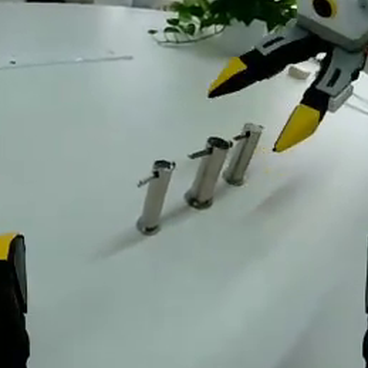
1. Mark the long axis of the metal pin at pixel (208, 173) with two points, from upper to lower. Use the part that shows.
(220, 138) and (195, 207)
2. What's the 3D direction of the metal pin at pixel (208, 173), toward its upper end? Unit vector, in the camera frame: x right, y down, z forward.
(0.22, -0.74, -0.63)
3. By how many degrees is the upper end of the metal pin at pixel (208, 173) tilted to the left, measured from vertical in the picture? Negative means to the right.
-19
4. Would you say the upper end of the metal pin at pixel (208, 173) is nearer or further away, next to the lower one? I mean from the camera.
Nearer.
